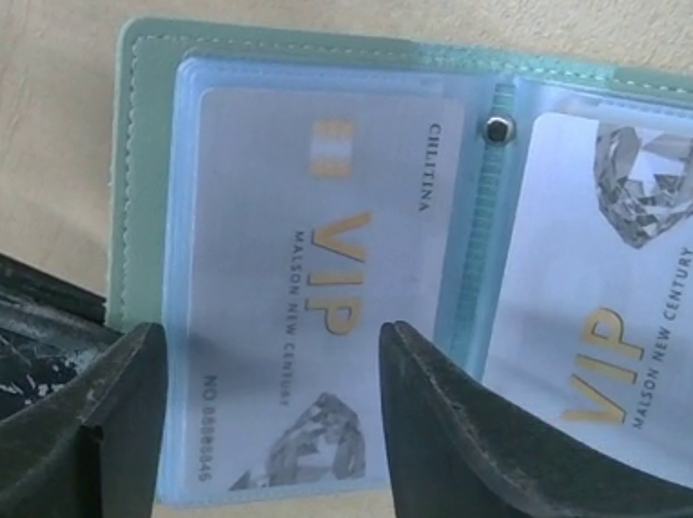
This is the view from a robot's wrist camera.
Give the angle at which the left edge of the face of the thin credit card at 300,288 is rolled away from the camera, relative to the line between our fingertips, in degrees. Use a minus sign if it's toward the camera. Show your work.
Normal (right, down, forward): [0.40, 0.36, -0.84]
Line between the fingertips: [1.00, 0.00, 0.08]
Result: -19
